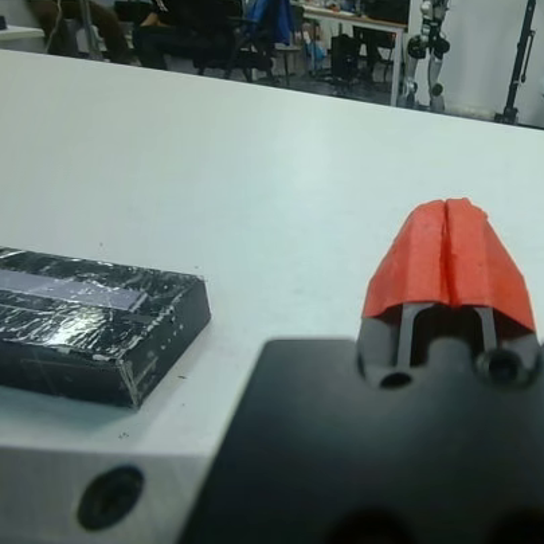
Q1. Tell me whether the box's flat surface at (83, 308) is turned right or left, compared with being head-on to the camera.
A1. Left

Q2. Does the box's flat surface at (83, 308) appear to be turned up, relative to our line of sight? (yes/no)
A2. Yes

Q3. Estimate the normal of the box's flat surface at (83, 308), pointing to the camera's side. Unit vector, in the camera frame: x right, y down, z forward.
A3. x=-0.09, y=-0.82, z=-0.56

